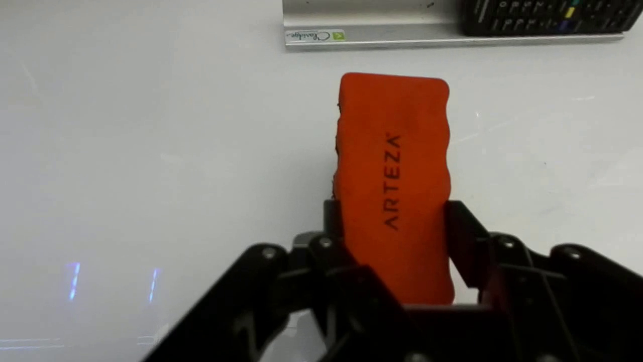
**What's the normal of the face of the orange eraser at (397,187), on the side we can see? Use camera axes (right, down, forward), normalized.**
[0.04, -0.22, -0.97]

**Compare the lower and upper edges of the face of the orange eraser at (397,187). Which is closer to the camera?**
lower

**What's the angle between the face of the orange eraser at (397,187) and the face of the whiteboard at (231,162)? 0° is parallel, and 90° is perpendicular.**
16 degrees

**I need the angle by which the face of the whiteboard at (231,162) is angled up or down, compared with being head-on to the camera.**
32 degrees up

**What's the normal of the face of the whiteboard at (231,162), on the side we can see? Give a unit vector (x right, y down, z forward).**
[0.07, -0.48, -0.88]

